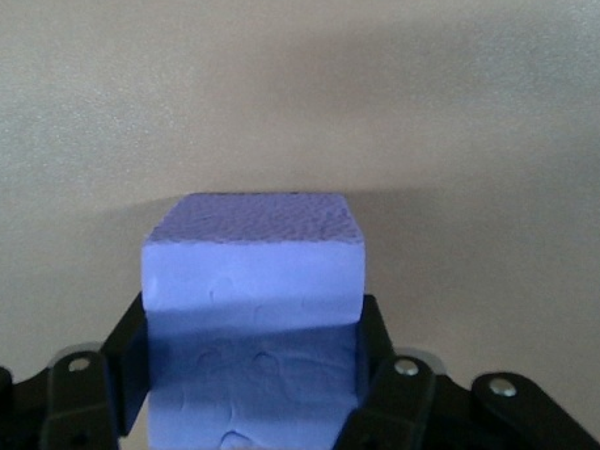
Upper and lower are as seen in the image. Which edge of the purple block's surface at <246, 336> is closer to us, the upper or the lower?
The upper edge.

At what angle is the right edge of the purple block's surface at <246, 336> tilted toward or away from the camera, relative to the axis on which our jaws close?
2° away from the camera.

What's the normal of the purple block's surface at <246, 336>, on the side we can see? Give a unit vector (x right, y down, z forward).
(0.05, 0.18, -0.98)

